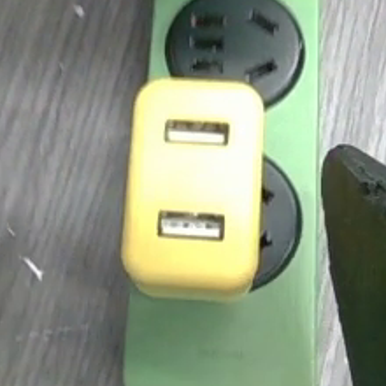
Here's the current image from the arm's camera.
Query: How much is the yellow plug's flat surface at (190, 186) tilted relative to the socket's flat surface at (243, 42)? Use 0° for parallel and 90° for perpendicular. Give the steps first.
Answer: Normal (right, down, forward): [-0.01, -0.13, -0.99]
Other normal: [0.04, -0.19, -0.98]
Result: 5°
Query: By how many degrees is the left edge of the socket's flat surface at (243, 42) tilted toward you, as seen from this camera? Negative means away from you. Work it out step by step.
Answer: Normal (right, down, forward): [0.04, -0.19, -0.98]
Result: 6
